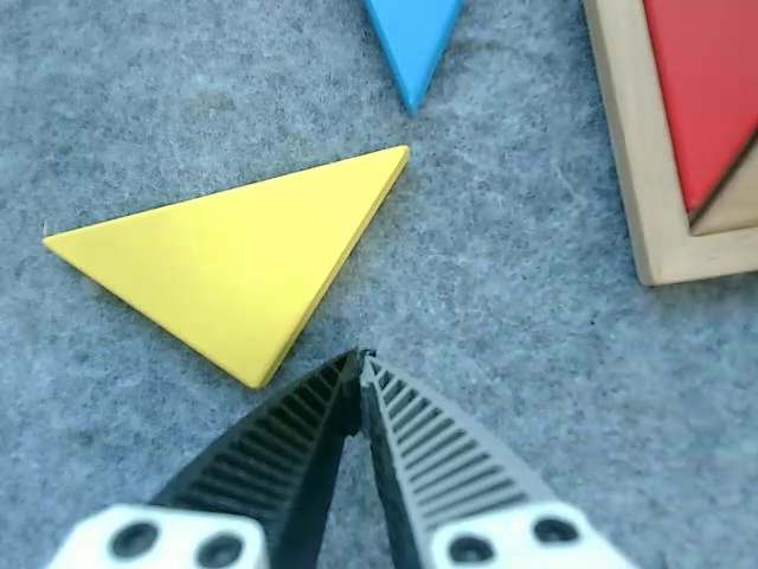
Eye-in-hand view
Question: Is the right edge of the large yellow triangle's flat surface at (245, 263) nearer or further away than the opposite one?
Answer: Nearer

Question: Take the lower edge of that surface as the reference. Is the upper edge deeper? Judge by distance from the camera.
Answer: Yep

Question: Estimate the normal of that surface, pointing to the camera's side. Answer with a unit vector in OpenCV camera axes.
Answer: (-0.12, -0.10, -0.99)

